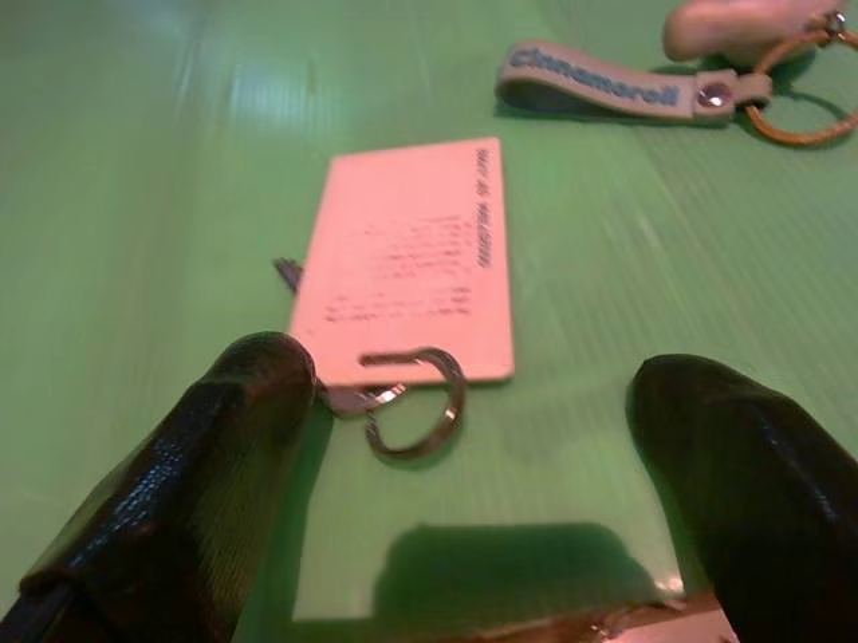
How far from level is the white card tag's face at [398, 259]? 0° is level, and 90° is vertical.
2°

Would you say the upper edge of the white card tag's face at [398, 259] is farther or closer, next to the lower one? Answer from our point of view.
Farther

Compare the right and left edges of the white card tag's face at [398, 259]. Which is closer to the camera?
Right

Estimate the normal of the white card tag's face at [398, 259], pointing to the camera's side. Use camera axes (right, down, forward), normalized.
[-0.17, -0.58, -0.80]

